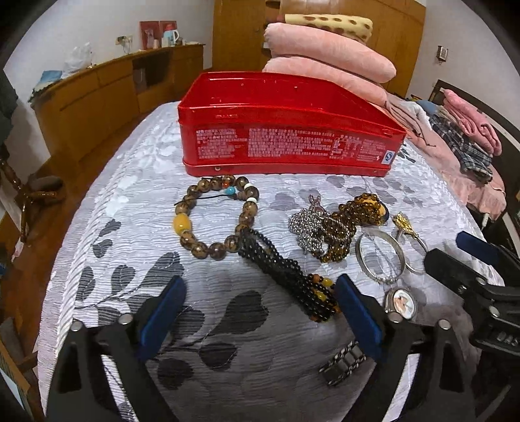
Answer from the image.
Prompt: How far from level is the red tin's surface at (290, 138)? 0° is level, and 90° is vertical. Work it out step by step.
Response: Normal (right, down, forward): (0.15, 0.73, -0.66)
Up: (0.09, -0.67, -0.73)
Result: 89 degrees

